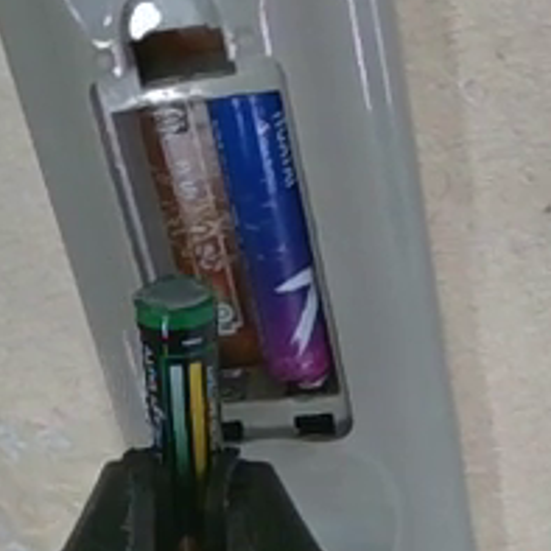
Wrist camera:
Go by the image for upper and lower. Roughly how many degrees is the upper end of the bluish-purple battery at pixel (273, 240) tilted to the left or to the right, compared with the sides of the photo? left by 11°
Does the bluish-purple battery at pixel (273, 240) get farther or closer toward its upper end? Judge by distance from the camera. closer
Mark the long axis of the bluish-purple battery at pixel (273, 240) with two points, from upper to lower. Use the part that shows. (244, 92) and (302, 388)
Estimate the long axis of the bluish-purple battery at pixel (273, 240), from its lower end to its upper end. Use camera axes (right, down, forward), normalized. x=-0.17, y=-0.85, z=-0.49
